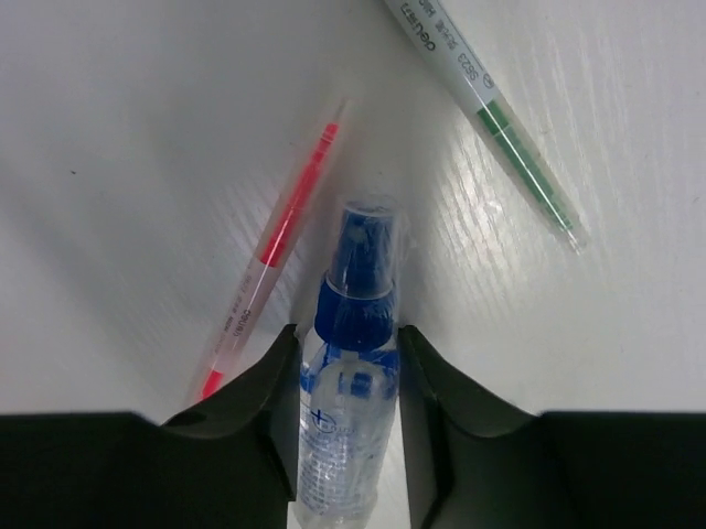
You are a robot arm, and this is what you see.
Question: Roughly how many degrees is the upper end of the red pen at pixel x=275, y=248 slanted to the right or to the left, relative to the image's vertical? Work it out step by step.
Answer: Ends: upper x=346, y=99; lower x=202, y=400
Result: To the right by 26°

